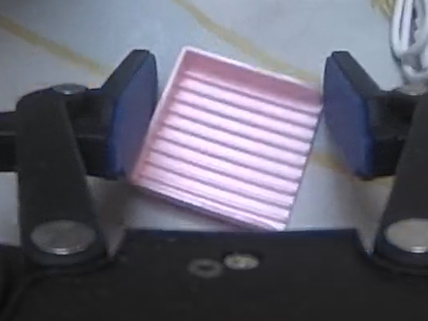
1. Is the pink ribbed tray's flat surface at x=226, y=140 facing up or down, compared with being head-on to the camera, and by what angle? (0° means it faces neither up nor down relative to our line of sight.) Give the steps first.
Normal (right, down, forward): x=0.05, y=-0.26, z=-0.96
Result: Up by 17°.
